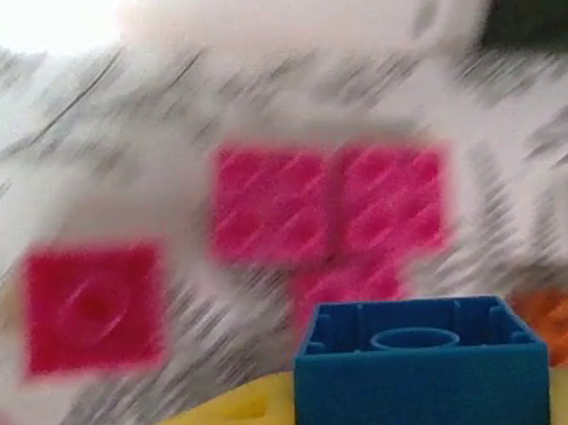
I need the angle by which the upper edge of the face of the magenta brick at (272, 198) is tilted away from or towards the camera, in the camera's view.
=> 7° away
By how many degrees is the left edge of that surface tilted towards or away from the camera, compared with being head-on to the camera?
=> 4° towards
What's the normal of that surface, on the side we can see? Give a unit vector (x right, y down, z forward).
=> (0.09, -0.11, -0.99)
